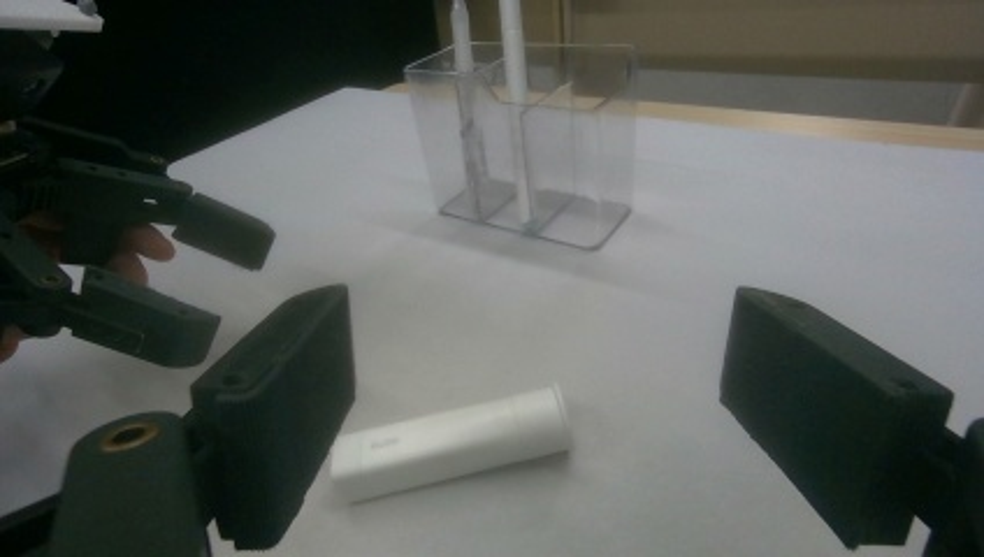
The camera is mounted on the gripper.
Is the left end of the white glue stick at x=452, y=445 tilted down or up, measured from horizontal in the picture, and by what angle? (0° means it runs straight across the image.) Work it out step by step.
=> Ends: left x=330, y=476; right x=566, y=415
Result: 15 deg down
